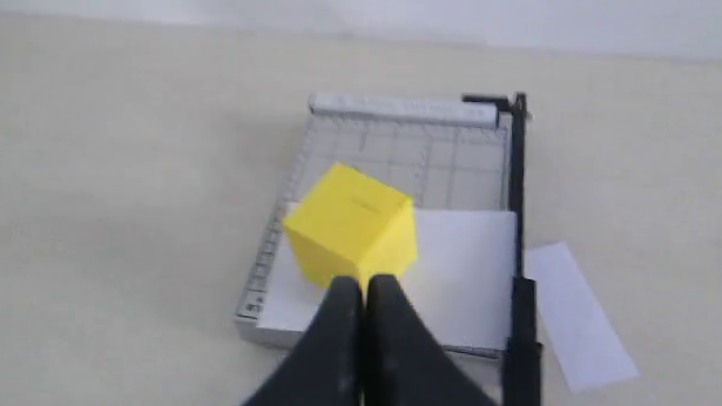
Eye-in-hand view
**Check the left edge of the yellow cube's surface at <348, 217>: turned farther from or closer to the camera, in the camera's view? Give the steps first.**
Normal (right, down, forward): x=-0.12, y=-0.59, z=-0.80
Result: Farther

